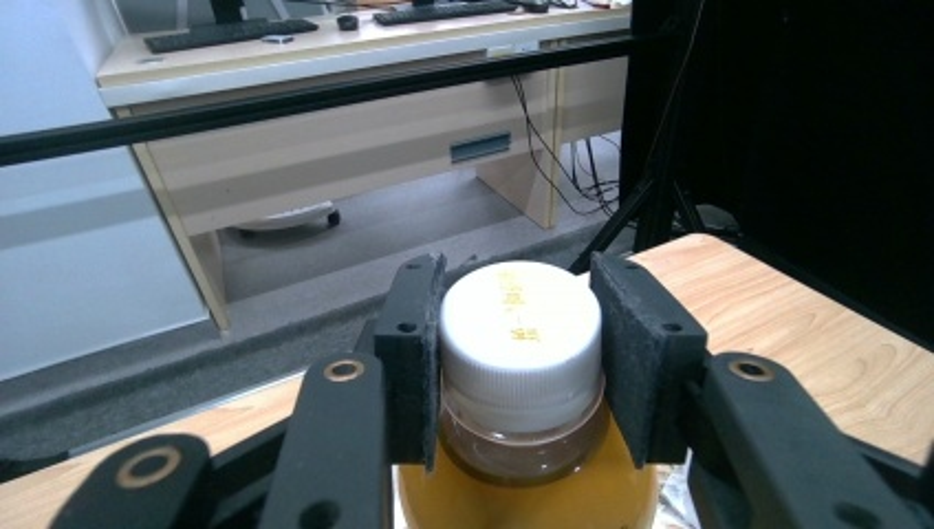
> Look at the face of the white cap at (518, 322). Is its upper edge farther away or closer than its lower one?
Farther away
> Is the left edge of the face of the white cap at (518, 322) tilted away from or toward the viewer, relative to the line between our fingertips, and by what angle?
Away by 1°
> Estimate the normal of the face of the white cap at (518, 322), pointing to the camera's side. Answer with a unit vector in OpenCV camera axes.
[-0.02, -0.83, -0.56]
